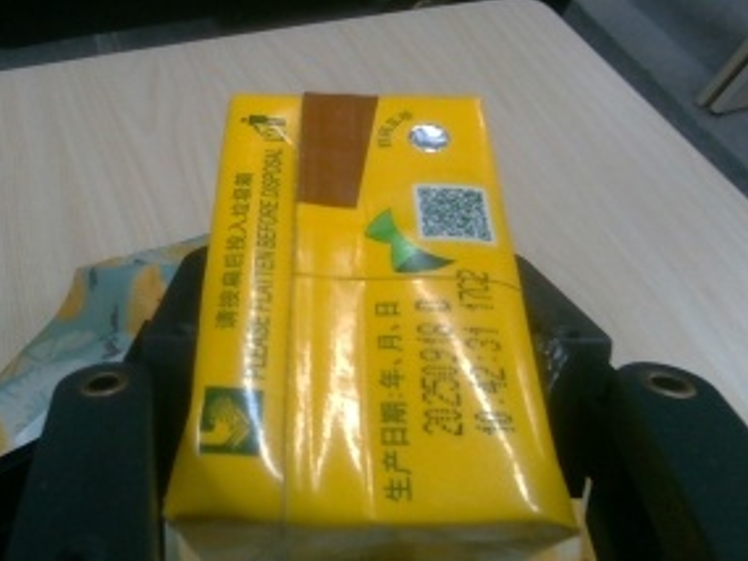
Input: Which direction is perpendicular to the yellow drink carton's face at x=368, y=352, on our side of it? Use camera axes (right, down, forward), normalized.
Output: x=0.08, y=-0.43, z=-0.90
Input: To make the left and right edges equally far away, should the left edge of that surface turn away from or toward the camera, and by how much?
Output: Turn it 4° away from the camera.
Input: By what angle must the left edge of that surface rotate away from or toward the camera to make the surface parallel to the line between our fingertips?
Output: Turn it 3° toward the camera.
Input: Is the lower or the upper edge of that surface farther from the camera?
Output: The upper edge.
